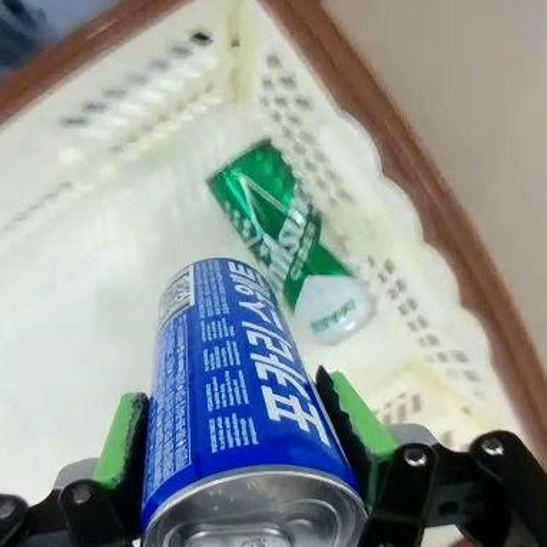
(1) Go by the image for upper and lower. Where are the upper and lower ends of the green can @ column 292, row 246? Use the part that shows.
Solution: column 233, row 160 and column 350, row 333
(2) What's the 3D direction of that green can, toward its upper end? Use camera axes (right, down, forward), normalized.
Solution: (-0.56, -0.83, -0.06)
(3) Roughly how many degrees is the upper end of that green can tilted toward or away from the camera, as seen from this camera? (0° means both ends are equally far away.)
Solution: 2° toward the camera
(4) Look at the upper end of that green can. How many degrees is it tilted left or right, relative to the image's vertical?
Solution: 34° left
